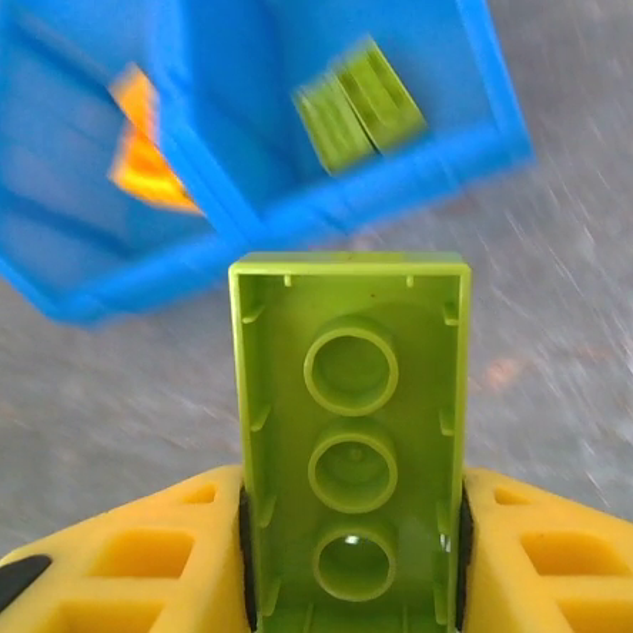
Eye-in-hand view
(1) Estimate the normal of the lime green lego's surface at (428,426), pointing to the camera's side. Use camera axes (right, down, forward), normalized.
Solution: (-0.13, 0.20, -0.97)
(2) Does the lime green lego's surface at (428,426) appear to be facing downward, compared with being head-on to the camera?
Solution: yes
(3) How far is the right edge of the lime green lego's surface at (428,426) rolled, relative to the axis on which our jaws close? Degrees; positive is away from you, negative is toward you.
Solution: -3
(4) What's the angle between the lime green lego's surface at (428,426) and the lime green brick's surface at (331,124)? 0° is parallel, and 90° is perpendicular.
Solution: 34°
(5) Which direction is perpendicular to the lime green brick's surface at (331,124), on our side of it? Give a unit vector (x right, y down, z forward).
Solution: (-0.59, -0.11, -0.80)
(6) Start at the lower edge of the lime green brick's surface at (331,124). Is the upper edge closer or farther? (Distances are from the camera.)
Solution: farther
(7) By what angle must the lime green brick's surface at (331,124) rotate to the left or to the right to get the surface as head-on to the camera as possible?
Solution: turn it 38° to the right
